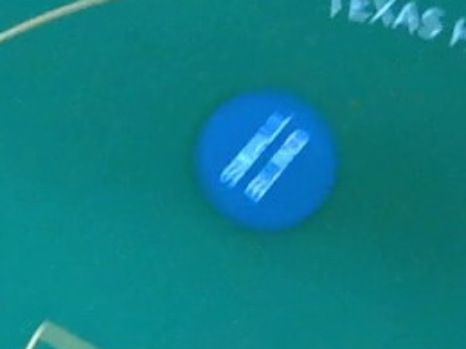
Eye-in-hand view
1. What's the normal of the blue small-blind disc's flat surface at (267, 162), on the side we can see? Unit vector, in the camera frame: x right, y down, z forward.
[0.15, -0.29, -0.95]
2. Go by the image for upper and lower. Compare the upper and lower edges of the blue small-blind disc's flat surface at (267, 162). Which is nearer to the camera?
Lower
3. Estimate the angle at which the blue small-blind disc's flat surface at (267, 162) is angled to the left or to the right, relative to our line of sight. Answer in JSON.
{"direction": "right", "degrees": 12}
